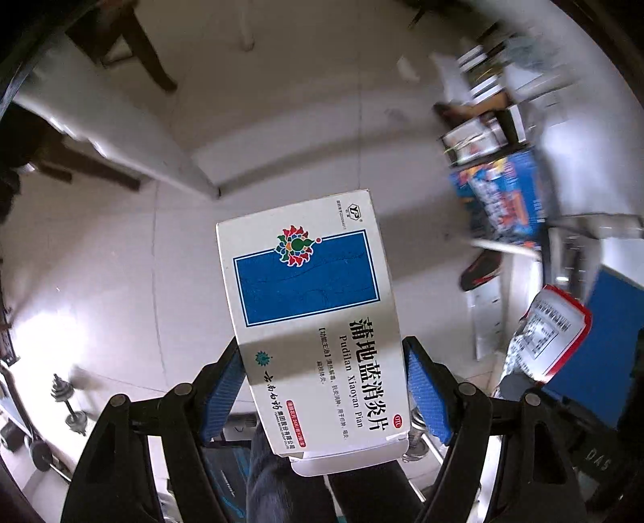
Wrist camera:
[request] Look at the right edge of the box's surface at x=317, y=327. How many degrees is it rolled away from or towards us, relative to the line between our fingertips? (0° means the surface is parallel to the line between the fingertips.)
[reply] 1 degree away from us
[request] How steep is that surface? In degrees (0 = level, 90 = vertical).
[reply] 11 degrees
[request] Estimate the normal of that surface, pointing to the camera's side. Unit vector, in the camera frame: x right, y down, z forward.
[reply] (0.03, -0.07, -1.00)
